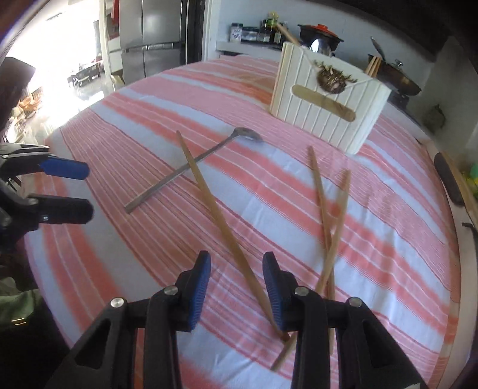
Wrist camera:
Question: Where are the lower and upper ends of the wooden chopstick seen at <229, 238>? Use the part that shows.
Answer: <286, 341> and <177, 130>

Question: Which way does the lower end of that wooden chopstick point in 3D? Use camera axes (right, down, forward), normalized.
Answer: x=0.45, y=0.73, z=-0.51

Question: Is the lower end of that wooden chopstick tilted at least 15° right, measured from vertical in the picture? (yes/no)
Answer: Yes.

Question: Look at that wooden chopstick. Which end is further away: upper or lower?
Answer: The upper end.

